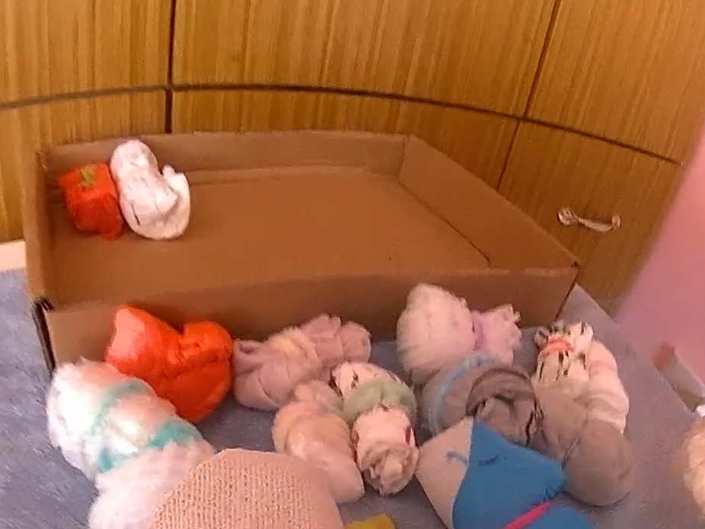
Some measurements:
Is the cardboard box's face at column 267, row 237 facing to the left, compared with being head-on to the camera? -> no
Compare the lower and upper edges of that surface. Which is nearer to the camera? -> lower
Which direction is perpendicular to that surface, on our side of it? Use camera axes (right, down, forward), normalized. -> [0.22, -0.82, -0.54]
